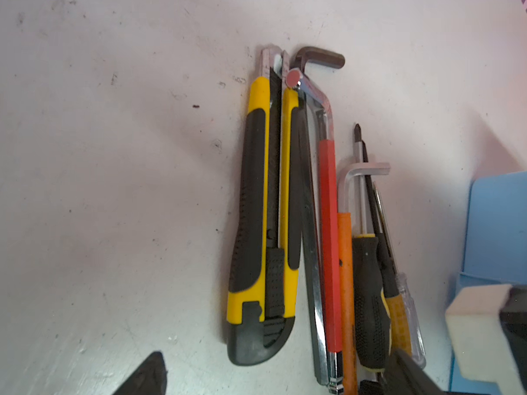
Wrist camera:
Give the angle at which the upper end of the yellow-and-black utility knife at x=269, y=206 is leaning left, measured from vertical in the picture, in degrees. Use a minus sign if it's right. -3
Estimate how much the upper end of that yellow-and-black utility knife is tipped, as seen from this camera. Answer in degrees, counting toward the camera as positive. -10
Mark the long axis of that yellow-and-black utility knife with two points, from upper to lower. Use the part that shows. x=279, y=47 and x=259, y=366
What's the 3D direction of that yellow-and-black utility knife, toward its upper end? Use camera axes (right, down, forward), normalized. [0.07, -0.98, 0.17]
